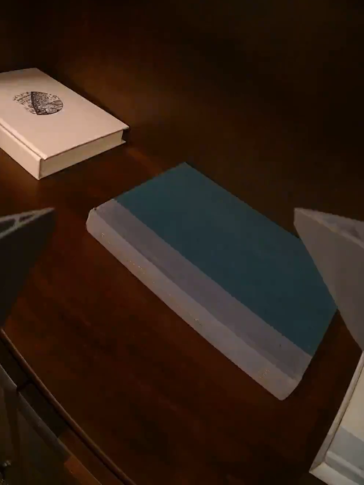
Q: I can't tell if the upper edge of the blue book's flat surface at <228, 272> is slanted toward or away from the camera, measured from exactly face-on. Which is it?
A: Away from the camera
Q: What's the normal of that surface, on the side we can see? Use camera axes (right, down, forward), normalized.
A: [0.25, -0.67, -0.70]
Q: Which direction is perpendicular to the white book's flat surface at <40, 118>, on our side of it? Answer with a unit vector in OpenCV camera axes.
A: [0.26, -0.67, -0.70]
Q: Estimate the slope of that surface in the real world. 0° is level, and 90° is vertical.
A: 1 degree
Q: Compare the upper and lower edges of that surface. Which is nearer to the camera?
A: The lower edge
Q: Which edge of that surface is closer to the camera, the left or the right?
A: The left edge
